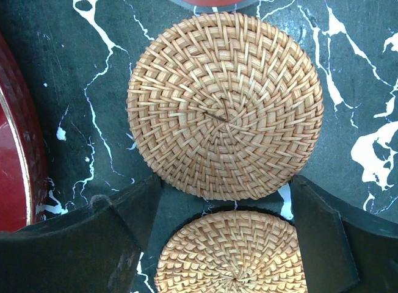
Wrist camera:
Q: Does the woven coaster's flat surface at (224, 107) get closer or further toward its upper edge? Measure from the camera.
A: closer
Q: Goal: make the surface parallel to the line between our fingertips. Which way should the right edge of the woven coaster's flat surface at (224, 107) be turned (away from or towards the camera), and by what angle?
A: turn it away from the camera by 1 degree
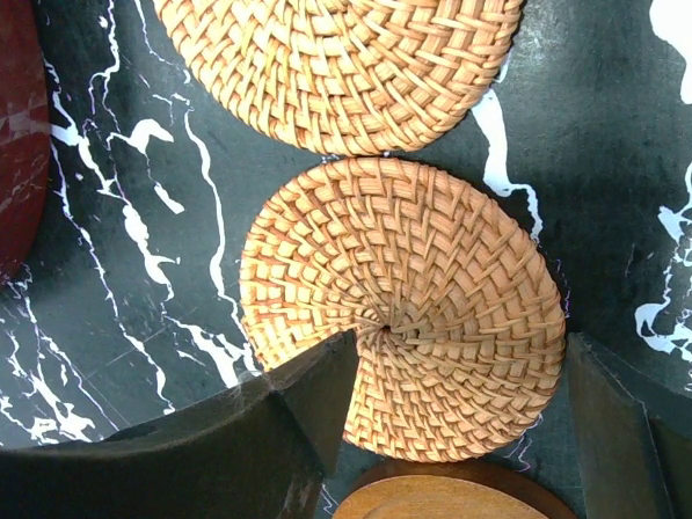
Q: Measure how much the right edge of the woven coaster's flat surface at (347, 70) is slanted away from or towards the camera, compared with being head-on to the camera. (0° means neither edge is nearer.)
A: towards by 26 degrees
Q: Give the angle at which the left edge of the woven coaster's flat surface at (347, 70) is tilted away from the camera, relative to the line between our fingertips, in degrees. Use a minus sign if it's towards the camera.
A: 13
